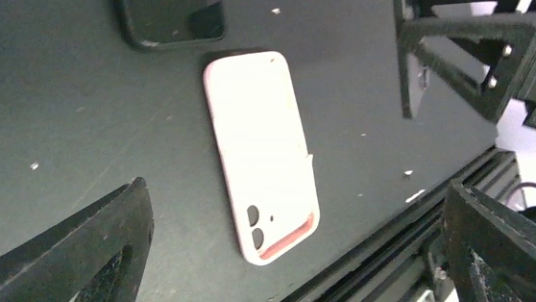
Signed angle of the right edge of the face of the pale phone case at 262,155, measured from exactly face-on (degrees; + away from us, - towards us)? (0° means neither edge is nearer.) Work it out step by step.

Normal (right, down, forward): x=0.64, y=0.00, z=-0.77
Result: 39

